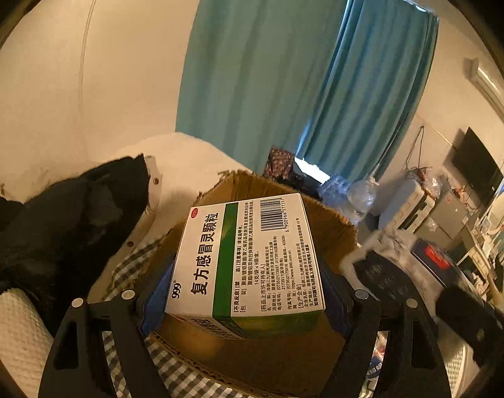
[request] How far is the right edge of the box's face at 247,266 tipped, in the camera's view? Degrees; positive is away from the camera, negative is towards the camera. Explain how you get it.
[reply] Normal (right, down, forward): (-0.19, -0.72, -0.67)
Result: -13
